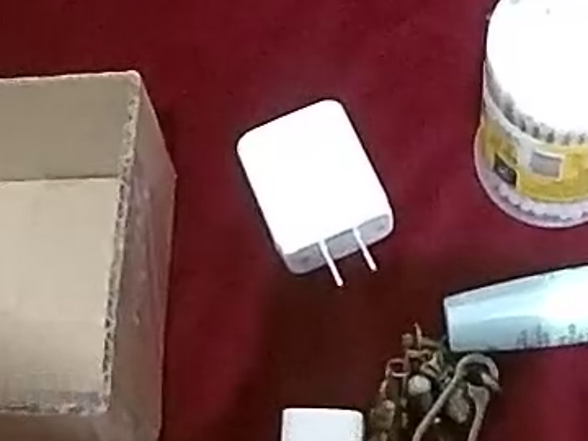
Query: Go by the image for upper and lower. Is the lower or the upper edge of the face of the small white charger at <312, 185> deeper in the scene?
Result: the upper edge
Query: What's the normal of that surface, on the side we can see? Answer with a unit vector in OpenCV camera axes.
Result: [-0.15, -0.35, -0.92]
